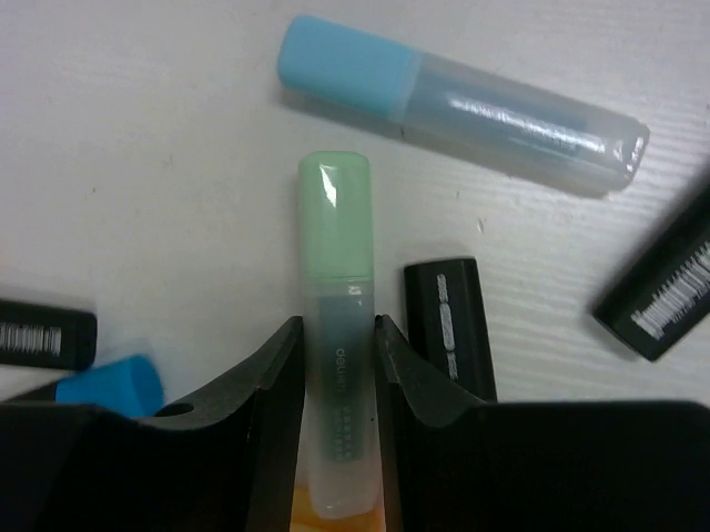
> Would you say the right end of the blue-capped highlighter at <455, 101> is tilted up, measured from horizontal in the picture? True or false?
false
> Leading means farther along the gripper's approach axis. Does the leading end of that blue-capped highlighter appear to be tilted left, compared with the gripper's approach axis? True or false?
true
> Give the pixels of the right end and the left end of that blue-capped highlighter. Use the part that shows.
<638, 166> and <282, 41>
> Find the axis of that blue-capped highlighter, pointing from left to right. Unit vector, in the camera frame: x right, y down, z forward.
(0.94, 0.34, -0.02)
